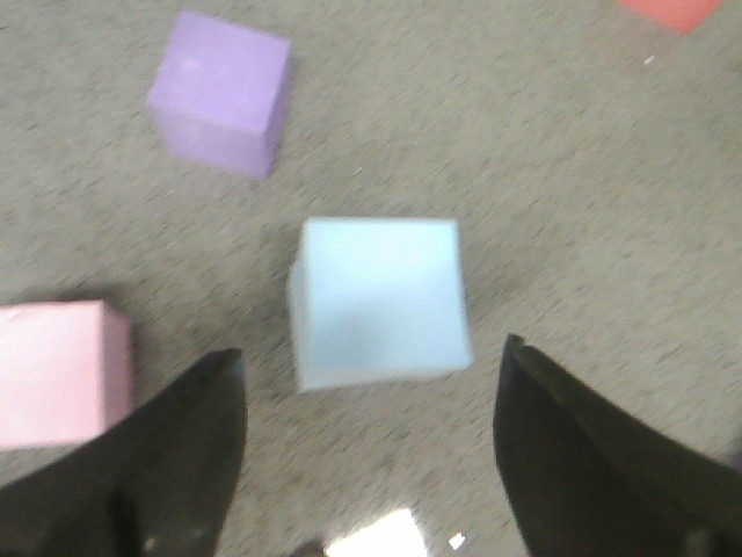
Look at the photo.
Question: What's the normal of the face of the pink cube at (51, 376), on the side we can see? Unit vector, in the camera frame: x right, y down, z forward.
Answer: [0.17, -0.23, -0.96]

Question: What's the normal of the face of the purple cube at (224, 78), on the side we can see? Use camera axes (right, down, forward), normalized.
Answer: [0.17, -0.24, -0.95]

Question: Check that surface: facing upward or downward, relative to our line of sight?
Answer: up

